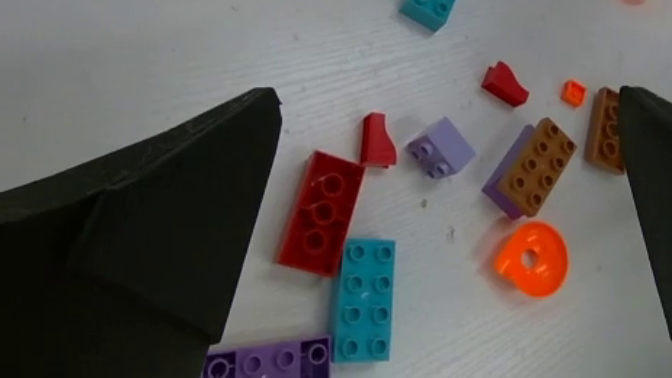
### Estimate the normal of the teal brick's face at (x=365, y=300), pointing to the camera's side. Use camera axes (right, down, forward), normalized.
(0.22, -0.11, -0.97)

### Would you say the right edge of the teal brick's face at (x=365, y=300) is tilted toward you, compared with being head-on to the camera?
No.

